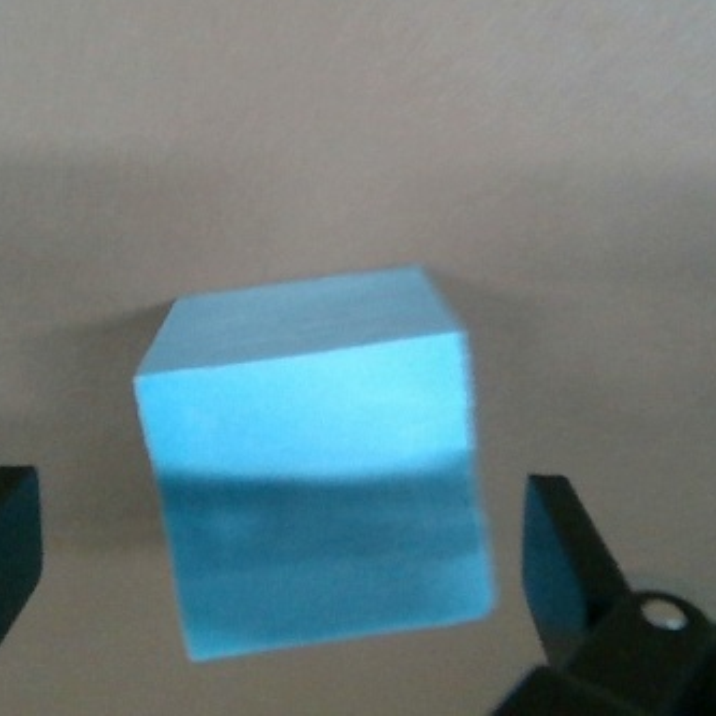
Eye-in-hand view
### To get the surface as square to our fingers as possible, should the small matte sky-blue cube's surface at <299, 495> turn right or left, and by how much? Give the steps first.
Normal (right, down, forward): x=0.09, y=0.29, z=-0.95
Fingers: x=-0.02, y=-0.26, z=0.97
Result: Turn it 4 degrees left

